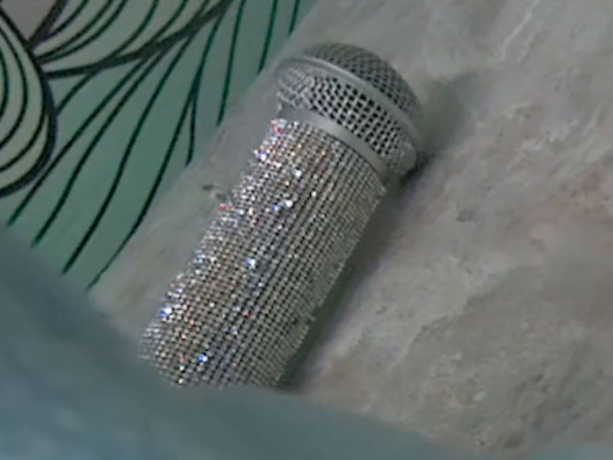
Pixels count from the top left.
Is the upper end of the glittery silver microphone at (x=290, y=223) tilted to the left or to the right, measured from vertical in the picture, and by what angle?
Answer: to the right by 30°
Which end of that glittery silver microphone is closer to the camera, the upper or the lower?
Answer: the lower end
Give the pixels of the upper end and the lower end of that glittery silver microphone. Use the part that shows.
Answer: (x=384, y=61) and (x=193, y=390)
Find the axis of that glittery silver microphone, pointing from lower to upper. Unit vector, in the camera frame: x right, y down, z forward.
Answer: x=0.45, y=-0.81, z=0.38
